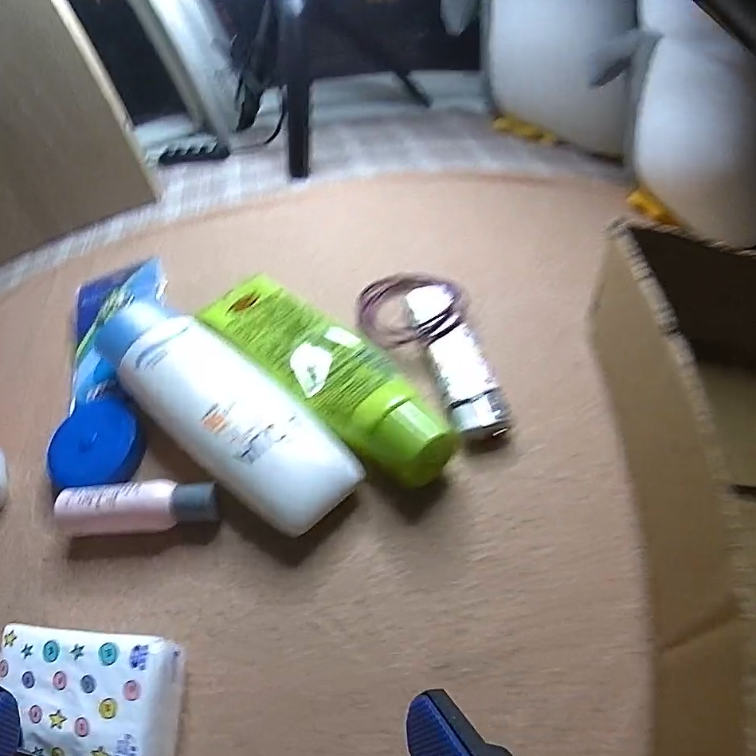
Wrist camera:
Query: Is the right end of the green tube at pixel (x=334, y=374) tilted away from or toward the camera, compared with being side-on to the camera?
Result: Toward
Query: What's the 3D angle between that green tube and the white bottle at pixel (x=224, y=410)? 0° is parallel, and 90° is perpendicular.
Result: 17 degrees
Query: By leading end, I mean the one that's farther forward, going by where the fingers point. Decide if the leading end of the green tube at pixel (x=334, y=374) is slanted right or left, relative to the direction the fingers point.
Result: Left
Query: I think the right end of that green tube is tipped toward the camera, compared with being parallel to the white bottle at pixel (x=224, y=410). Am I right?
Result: Yep
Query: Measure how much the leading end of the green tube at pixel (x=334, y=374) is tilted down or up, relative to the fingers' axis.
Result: Up by 36 degrees
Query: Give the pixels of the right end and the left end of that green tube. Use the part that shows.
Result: (x=438, y=474) and (x=221, y=284)
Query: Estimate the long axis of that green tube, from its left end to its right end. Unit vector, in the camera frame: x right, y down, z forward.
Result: x=0.60, y=0.50, z=-0.63
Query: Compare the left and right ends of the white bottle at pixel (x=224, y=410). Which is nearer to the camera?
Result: Right
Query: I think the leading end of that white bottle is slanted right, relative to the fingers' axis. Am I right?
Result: Nope
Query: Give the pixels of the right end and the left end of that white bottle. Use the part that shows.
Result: (x=332, y=513) and (x=112, y=312)
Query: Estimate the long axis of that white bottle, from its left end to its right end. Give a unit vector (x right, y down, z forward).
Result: x=0.73, y=0.57, z=-0.37
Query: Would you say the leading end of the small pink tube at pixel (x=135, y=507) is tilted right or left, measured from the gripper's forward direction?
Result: Left
